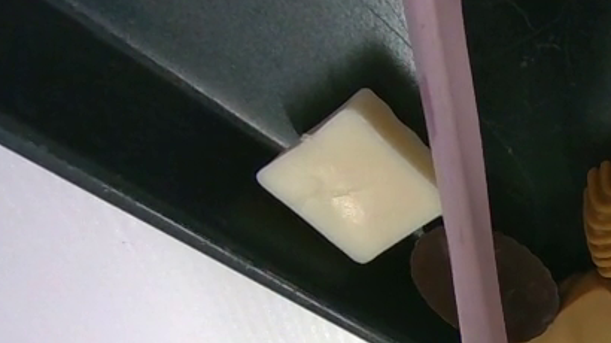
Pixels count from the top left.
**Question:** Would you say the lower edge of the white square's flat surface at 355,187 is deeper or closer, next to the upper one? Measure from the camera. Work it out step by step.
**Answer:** Normal (right, down, forward): (-0.20, 0.52, -0.83)
Result: deeper

